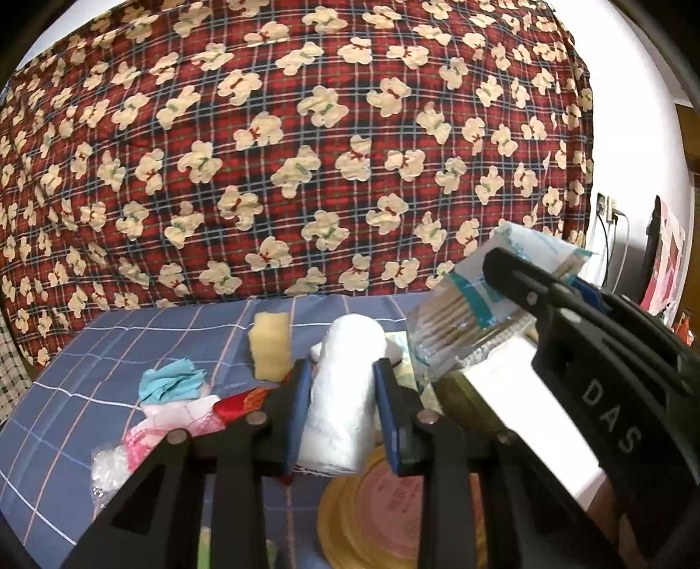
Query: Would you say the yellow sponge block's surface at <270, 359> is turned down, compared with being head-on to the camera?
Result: Yes
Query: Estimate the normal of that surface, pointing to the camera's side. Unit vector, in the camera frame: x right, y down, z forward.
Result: (0.08, 0.34, -0.94)
